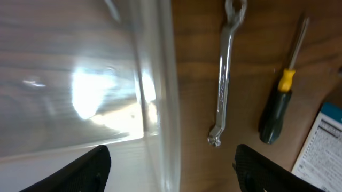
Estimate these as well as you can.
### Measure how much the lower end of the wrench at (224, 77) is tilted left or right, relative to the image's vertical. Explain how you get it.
Ends: lower (217, 147); upper (231, 0)
Result: left by 6°

